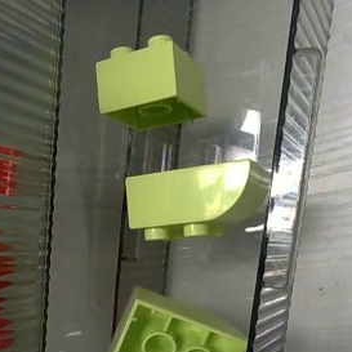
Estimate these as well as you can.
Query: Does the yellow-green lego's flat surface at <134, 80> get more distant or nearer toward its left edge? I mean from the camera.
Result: More distant
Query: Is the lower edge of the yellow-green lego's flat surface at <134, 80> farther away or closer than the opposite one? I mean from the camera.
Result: Closer
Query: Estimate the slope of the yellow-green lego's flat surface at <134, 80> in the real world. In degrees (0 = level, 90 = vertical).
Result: 2°
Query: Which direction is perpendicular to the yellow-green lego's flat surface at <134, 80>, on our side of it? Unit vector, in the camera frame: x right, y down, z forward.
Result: (-0.39, -0.14, -0.91)
